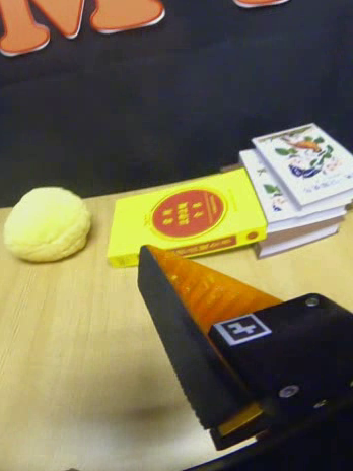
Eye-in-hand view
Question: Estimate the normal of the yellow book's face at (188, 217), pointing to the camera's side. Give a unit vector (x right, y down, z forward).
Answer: (-0.21, -0.60, -0.77)

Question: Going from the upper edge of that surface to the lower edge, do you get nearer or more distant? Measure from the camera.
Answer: Nearer

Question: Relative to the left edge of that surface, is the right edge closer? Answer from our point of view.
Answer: Yes

